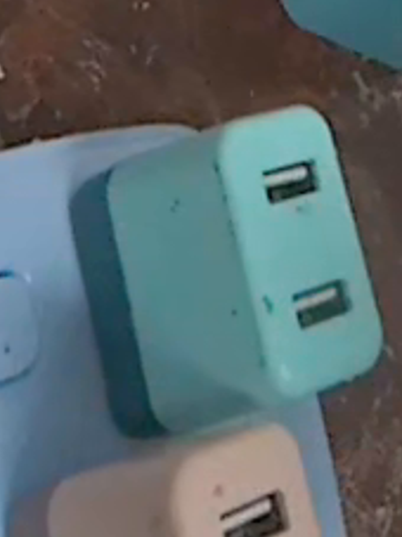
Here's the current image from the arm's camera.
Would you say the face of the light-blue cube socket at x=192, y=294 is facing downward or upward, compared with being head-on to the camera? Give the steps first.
Normal (right, down, forward): x=-0.72, y=0.24, z=-0.65
Result: downward
